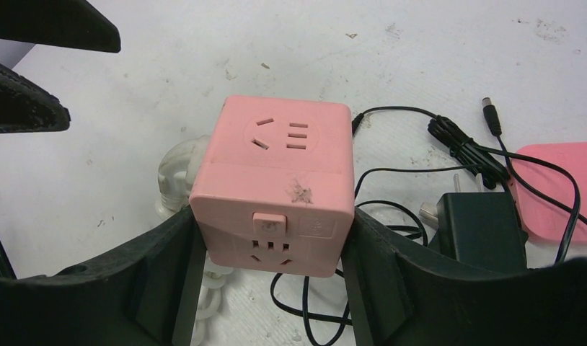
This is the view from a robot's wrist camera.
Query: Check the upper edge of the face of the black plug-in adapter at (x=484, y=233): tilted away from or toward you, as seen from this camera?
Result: Away from me
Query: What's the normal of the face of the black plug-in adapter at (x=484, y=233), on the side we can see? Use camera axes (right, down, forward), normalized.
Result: x=-0.23, y=-0.39, z=-0.89
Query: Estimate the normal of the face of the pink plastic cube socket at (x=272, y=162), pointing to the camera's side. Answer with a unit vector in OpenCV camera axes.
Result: x=0.04, y=-0.64, z=-0.77
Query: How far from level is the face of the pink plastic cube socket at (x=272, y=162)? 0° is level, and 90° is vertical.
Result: 25°
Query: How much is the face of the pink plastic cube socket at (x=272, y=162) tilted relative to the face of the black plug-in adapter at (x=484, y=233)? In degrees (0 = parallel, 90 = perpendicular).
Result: 22°
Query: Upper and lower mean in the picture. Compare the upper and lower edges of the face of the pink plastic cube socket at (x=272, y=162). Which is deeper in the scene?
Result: The upper edge
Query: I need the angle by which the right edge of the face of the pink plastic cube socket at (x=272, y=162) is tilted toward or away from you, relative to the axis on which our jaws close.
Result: 0°
